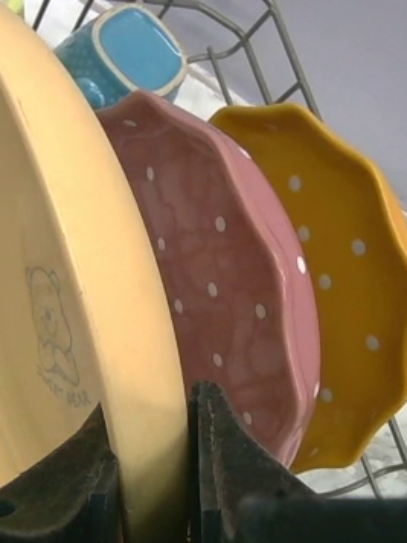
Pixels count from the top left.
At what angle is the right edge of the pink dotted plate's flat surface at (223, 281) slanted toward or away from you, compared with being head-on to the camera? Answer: 58 degrees toward me
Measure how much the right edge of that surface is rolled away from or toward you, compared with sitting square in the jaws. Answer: 58 degrees toward me
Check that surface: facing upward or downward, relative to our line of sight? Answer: Downward
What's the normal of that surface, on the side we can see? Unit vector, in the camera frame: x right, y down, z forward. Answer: (-0.84, 0.21, -0.50)
